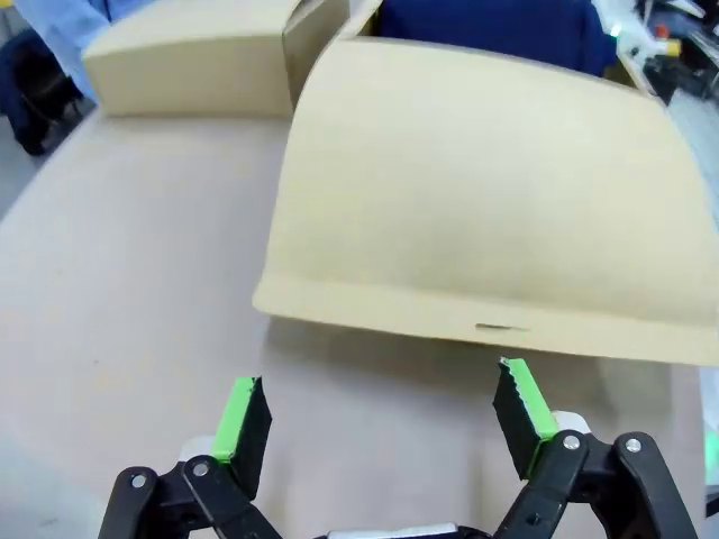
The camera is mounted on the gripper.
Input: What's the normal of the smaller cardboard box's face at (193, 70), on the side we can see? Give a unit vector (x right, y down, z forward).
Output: [-0.24, 0.80, -0.55]
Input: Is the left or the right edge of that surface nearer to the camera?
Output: Right
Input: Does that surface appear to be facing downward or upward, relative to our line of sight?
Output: Down
